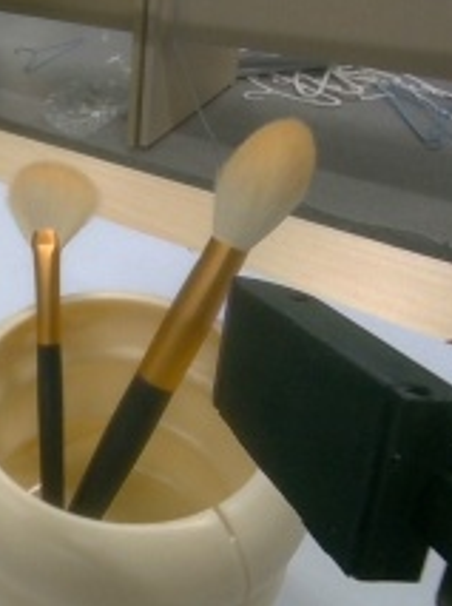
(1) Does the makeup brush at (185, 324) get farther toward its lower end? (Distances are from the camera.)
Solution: yes
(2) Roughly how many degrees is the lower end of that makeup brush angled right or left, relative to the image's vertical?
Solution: 29 degrees left
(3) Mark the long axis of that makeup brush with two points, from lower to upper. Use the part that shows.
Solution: (80, 515) and (297, 120)
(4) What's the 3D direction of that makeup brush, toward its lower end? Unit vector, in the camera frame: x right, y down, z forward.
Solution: x=-0.46, y=0.87, z=0.15
